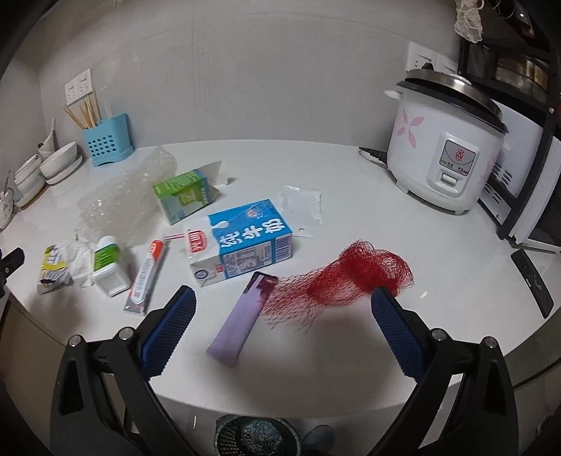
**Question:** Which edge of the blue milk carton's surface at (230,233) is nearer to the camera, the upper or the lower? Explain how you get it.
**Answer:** Normal (right, down, forward): (0.00, -0.73, -0.68)
Result: the lower edge

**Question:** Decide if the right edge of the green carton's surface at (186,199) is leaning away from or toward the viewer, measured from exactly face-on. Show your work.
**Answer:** Normal (right, down, forward): (0.68, 0.55, -0.49)
Result: away from the viewer

